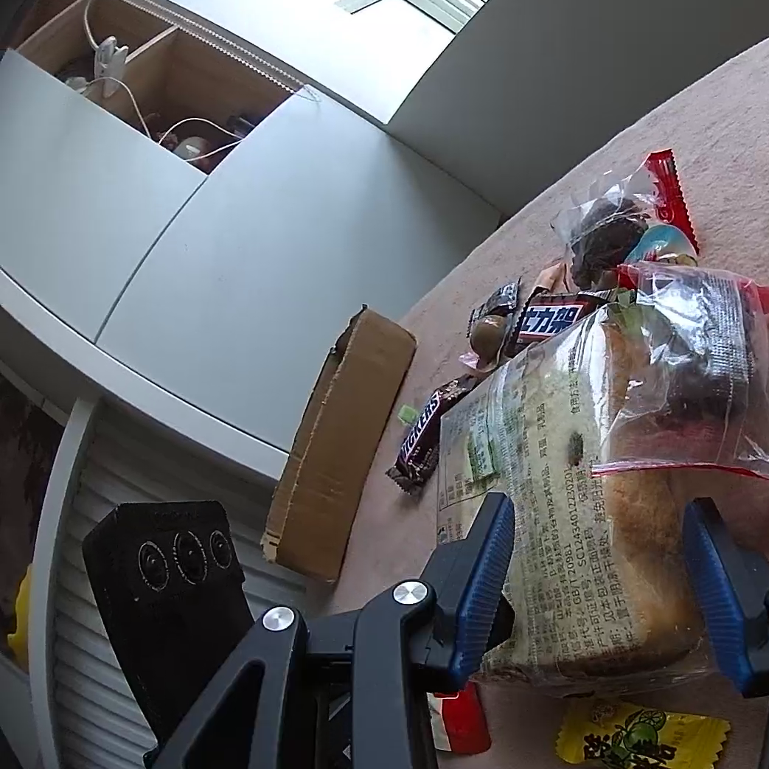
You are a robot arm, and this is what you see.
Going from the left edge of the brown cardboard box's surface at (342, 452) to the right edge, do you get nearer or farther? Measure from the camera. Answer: farther
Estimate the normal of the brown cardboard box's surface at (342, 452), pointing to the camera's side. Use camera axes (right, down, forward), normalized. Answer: (0.42, -0.11, -0.90)
